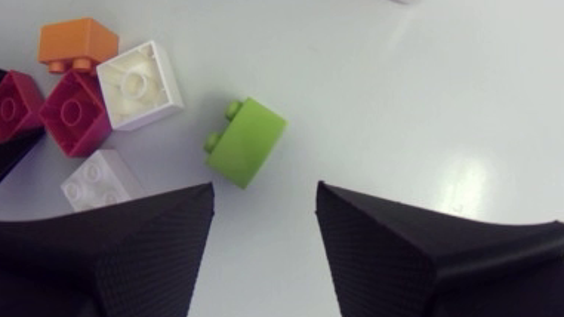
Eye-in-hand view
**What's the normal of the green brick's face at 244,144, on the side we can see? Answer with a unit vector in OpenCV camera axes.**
[0.02, 0.05, -1.00]

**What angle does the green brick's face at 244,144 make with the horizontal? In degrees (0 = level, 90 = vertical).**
1°.

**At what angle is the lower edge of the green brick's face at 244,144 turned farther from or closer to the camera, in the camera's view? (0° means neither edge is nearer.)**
Farther from the camera by 1°.

